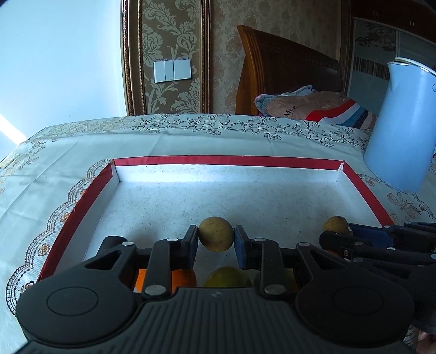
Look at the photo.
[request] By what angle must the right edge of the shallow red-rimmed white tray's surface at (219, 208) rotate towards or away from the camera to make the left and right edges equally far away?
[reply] Turn it 2 deg towards the camera.
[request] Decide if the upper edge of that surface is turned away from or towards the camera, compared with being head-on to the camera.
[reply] Away.
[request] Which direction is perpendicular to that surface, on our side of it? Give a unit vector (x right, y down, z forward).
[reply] (0.02, -0.80, -0.60)
